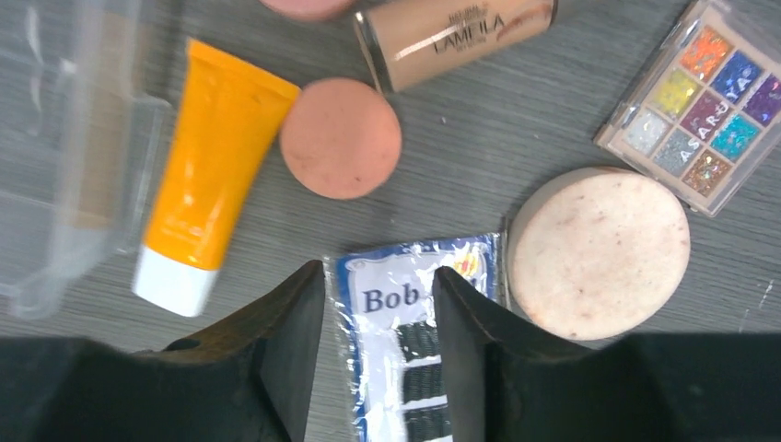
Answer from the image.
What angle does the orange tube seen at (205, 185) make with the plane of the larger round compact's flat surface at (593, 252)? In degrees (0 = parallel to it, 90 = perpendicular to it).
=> 5°
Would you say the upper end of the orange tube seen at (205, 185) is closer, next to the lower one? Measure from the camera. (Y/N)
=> Y
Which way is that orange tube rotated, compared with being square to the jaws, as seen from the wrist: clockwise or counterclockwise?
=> clockwise
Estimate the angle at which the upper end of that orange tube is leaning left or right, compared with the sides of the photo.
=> right by 19°
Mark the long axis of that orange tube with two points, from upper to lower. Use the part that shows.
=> (248, 63) and (162, 310)
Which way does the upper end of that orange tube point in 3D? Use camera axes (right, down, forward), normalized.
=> x=0.40, y=-0.90, z=-0.16
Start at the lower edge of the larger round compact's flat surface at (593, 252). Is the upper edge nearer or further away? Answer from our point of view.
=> nearer
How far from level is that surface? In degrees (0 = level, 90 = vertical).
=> 0°
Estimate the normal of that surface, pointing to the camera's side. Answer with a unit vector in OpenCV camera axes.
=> x=0.06, y=0.30, z=-0.95
